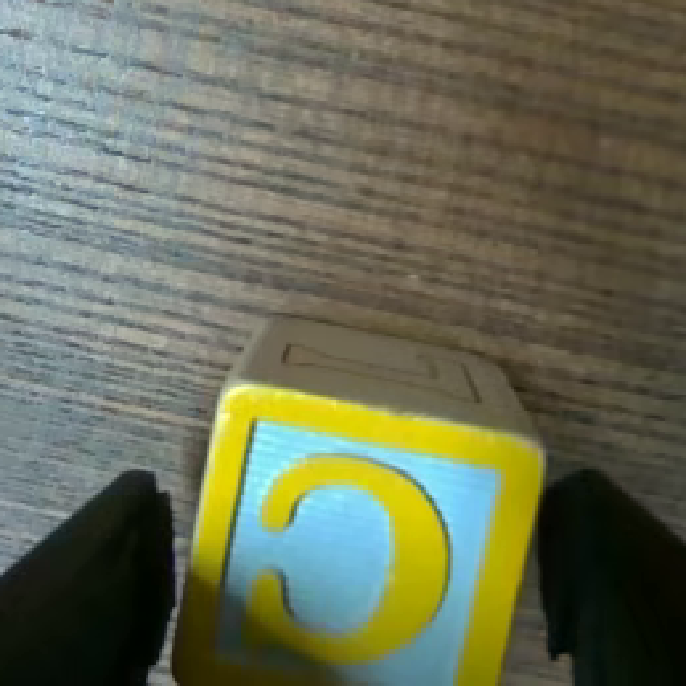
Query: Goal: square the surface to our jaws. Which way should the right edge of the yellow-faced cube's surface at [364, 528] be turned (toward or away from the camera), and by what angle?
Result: 0°.
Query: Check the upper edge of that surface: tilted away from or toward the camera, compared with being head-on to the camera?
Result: Toward the camera.
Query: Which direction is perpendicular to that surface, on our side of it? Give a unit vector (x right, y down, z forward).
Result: (-0.03, 0.17, -0.98)
